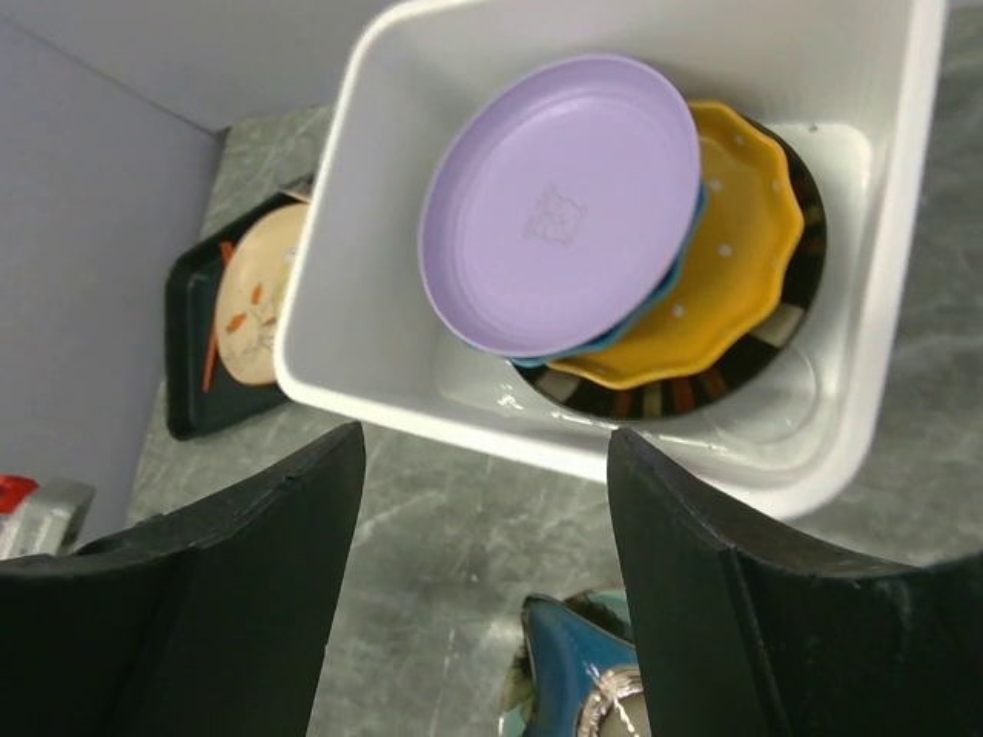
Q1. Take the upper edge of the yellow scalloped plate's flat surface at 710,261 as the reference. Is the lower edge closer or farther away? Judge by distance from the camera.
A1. Closer.

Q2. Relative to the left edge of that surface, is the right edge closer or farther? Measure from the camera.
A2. Closer.

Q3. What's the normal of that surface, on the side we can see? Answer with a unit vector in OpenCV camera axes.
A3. (-0.52, -0.22, -0.83)

